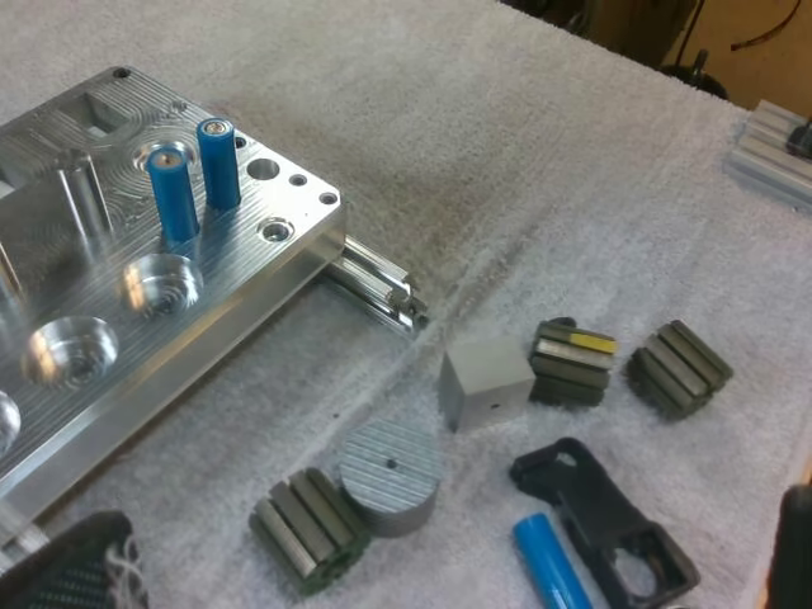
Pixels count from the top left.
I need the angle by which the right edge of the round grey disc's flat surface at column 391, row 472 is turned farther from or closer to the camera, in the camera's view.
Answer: Farther by 6 degrees
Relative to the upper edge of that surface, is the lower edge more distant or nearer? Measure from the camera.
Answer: Nearer
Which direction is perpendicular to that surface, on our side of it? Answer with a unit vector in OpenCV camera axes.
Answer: [0.10, -0.64, -0.76]
